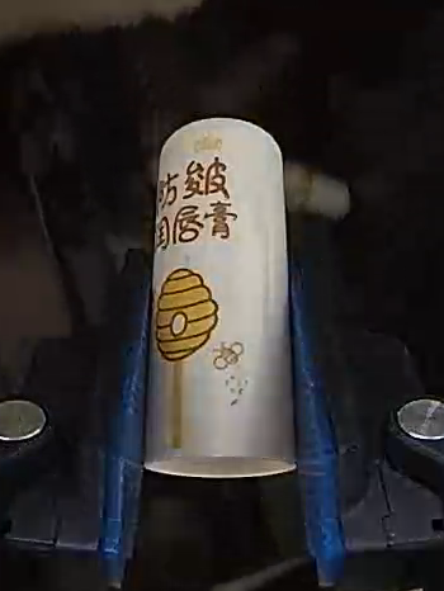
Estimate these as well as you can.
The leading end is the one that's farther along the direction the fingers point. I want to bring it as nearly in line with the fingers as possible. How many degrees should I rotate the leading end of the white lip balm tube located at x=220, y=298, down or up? Turn it 39° down
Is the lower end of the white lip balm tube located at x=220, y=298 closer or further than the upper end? Closer
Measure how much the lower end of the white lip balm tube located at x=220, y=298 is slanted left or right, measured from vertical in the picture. 1° left
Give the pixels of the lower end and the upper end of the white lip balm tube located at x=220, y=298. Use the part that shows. x=217, y=477 and x=223, y=118
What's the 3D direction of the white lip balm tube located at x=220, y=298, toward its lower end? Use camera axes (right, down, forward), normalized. [-0.01, 0.94, -0.34]
